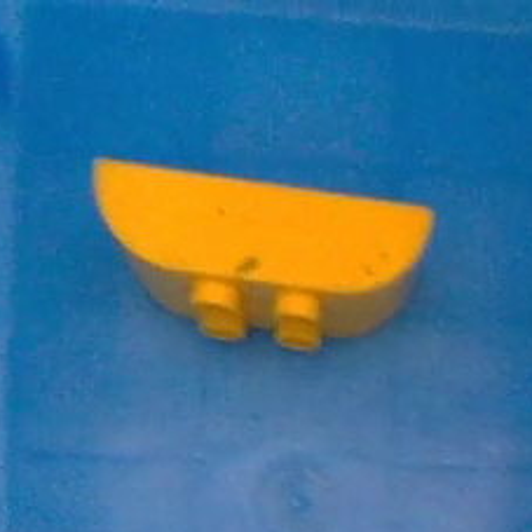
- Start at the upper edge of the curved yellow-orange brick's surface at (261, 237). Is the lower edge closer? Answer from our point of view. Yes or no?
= Yes
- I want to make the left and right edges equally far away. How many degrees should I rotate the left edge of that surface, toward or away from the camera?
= Turn it toward the camera by 2 degrees
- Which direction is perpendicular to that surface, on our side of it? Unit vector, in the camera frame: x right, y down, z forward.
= (-0.04, -0.32, -0.95)
